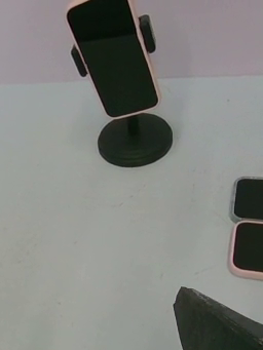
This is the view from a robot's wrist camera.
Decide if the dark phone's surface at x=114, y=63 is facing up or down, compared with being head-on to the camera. down
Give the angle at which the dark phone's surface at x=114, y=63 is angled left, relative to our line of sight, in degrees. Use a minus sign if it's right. 5
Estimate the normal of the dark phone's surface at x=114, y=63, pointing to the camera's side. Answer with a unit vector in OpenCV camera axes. (-0.06, 0.66, -0.75)
